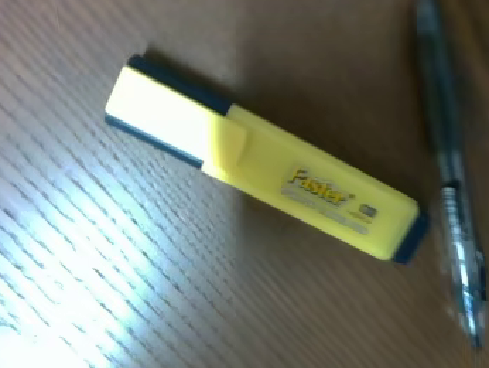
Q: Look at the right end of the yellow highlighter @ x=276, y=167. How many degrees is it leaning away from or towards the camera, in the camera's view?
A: Away by 8 degrees
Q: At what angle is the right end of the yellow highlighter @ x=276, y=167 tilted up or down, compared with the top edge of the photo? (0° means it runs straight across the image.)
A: Down by 27 degrees
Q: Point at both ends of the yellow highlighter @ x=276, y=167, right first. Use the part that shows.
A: x=420, y=241 and x=114, y=84
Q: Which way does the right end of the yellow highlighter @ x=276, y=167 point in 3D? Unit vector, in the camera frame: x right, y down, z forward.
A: (0.90, 0.43, 0.08)
